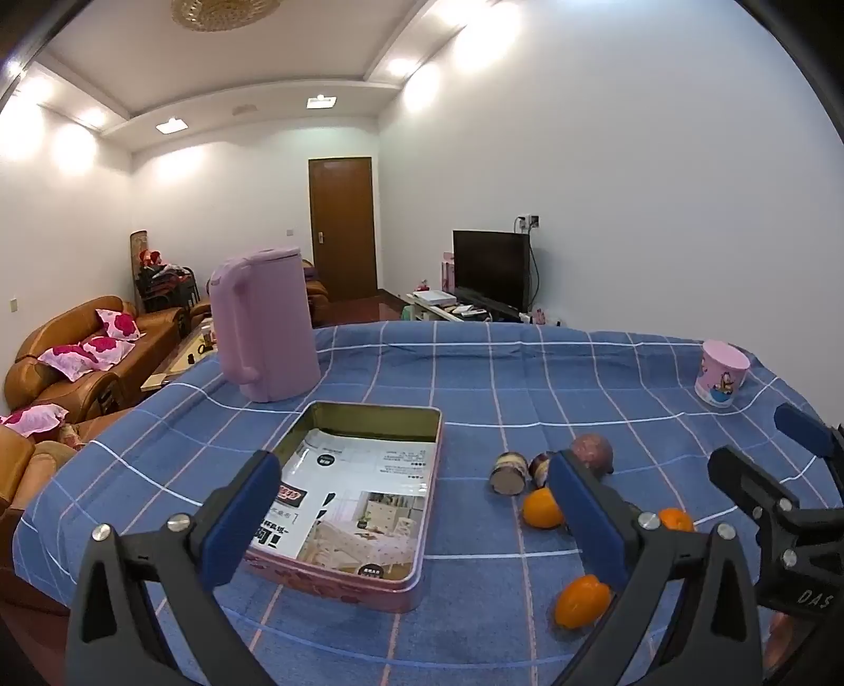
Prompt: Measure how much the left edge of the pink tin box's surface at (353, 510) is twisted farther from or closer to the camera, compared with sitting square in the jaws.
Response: farther from the camera by 2 degrees

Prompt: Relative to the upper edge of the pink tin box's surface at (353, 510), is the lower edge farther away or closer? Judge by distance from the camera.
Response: closer

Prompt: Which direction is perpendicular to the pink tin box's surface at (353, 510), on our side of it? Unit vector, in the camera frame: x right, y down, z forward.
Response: x=-0.01, y=-0.94, z=-0.35

